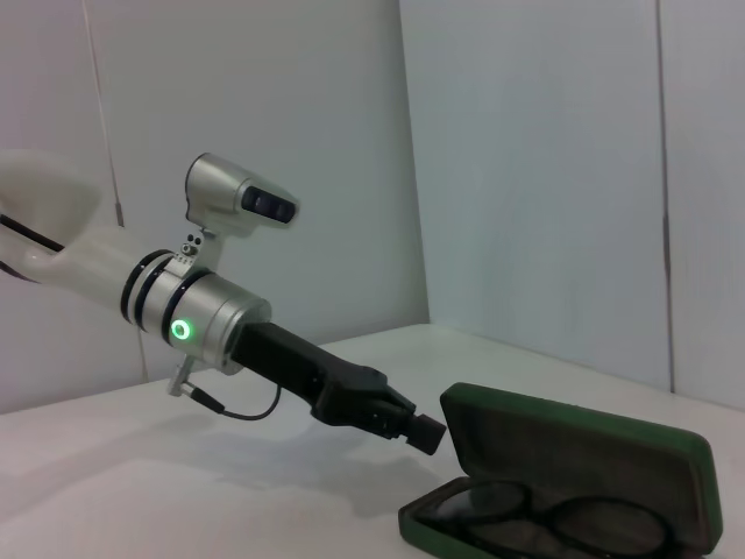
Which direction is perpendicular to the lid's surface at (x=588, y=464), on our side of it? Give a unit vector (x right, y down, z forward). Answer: (-0.63, 0.45, -0.63)
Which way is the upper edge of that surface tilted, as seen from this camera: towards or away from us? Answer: Towards
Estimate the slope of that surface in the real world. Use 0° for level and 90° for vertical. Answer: 73°
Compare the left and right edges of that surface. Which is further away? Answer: Left
